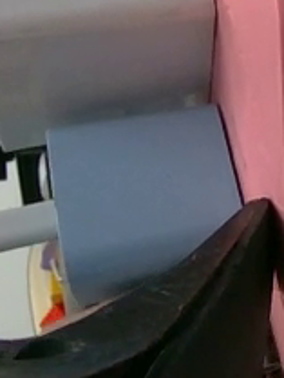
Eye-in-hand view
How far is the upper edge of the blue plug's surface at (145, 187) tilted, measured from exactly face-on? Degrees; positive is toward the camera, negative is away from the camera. -22
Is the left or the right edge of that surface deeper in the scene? the left edge
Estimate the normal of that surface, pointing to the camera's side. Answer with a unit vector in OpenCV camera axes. (-0.17, -0.37, -0.91)
